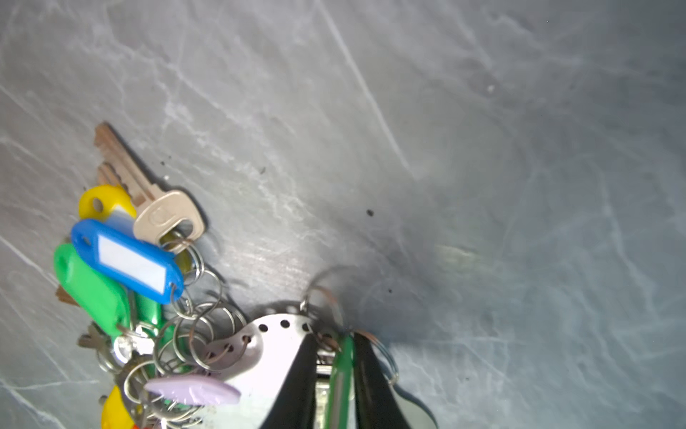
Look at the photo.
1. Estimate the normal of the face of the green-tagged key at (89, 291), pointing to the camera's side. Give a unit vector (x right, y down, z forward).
[-0.26, 0.15, -0.95]
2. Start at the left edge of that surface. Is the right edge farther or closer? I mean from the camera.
Closer.
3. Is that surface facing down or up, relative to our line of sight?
Down.
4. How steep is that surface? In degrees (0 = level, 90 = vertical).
12 degrees.
